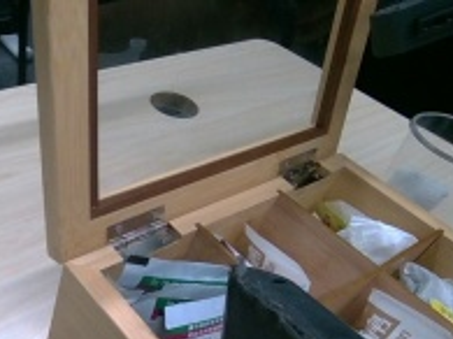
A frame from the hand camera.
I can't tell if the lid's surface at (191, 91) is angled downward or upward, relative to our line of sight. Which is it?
Down.

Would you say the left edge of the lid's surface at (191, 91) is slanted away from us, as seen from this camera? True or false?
False.

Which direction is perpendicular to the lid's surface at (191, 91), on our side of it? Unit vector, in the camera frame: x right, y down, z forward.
[0.77, 0.29, -0.57]

